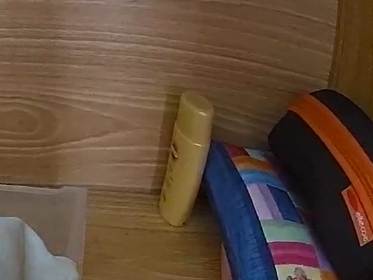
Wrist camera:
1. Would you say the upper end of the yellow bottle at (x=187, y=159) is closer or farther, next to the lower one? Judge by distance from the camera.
closer
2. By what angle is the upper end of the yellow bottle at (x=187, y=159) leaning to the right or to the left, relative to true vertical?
0°
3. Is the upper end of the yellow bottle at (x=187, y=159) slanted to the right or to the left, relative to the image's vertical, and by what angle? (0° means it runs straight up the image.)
13° to the right
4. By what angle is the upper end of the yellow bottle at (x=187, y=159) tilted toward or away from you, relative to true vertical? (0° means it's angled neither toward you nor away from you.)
1° toward me
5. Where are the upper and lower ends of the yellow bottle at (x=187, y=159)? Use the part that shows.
(x=199, y=94) and (x=170, y=224)
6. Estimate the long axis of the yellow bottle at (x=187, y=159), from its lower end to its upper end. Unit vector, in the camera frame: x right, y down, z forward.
x=0.21, y=-0.87, z=-0.44
